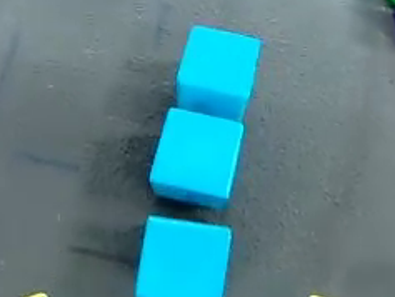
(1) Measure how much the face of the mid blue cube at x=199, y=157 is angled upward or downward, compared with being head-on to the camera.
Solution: up by 16°
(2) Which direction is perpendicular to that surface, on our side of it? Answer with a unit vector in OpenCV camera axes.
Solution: (0.04, -0.31, -0.95)
